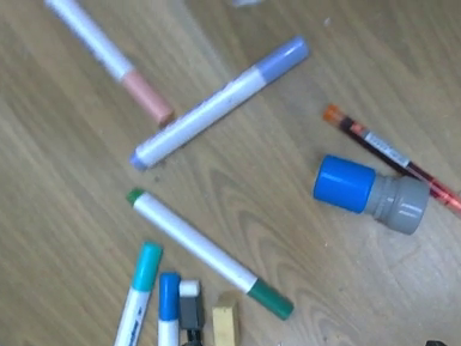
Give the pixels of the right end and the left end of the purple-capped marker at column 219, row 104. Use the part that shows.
column 306, row 44 and column 132, row 165
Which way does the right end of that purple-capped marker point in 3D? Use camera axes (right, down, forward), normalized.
x=0.82, y=-0.56, z=-0.14
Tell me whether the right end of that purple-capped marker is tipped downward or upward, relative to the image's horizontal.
up
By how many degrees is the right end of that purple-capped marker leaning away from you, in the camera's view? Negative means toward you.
-5
